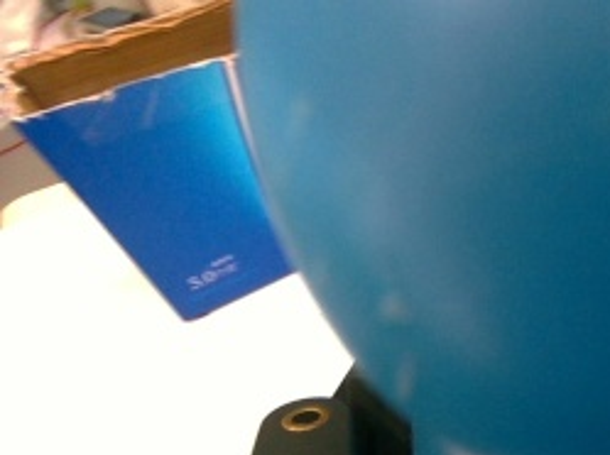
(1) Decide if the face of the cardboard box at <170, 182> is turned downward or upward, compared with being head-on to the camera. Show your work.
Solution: Normal (right, down, forward): [0.28, 0.53, -0.80]
Result: Down.
